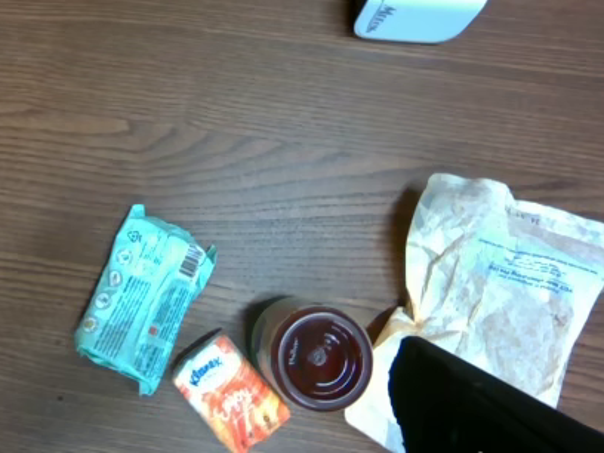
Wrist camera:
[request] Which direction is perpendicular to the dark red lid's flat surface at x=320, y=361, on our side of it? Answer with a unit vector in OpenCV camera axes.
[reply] [0.27, -0.09, -0.96]
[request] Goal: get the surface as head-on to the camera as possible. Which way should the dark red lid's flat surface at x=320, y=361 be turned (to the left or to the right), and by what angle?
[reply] Turn it to the left by 17°
